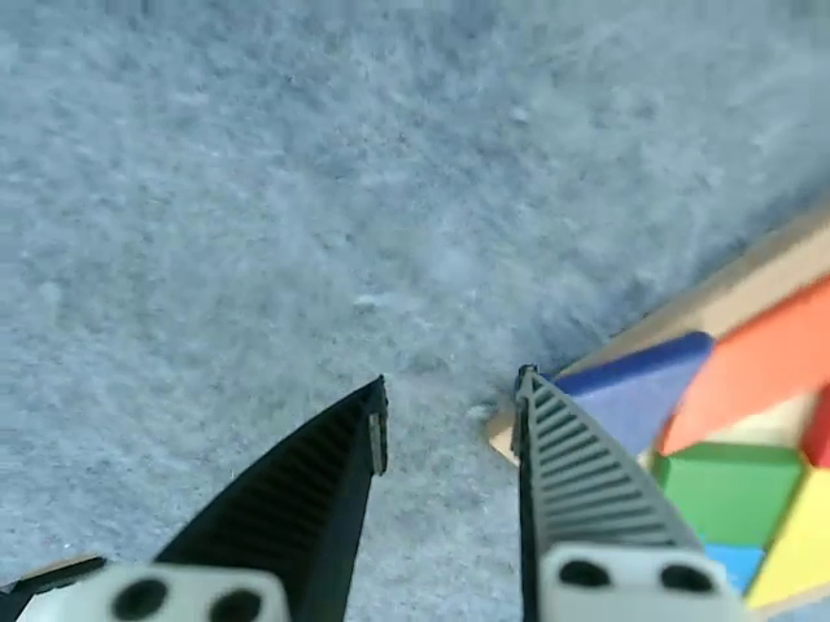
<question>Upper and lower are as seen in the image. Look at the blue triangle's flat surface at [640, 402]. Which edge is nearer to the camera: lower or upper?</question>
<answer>Upper.</answer>
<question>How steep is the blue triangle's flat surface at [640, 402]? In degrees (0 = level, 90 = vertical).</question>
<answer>7 degrees.</answer>
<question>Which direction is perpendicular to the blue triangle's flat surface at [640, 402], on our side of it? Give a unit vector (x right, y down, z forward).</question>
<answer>x=-0.02, y=0.60, z=-0.80</answer>
